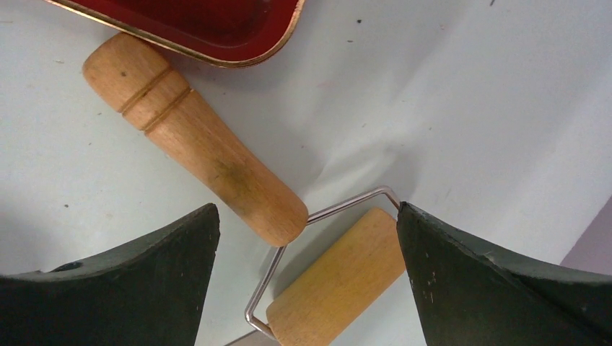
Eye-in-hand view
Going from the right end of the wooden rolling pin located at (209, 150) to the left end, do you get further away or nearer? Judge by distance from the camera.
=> nearer
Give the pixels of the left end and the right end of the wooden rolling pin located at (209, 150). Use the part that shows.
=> (99, 47) and (299, 234)
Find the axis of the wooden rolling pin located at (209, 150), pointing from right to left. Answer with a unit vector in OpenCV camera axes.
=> x=-0.61, y=-0.66, z=-0.44
